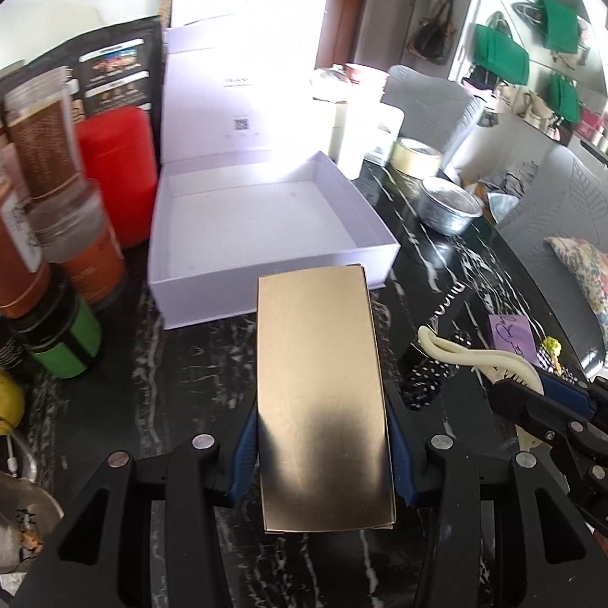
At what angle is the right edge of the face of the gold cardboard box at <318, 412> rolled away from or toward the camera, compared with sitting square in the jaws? 5° toward.
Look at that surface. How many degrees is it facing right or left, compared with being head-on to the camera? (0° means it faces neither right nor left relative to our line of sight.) 5° left.
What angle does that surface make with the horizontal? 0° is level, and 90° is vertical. 18°.
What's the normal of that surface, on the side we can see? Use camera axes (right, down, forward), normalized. x=-0.13, y=-0.42, z=-0.90
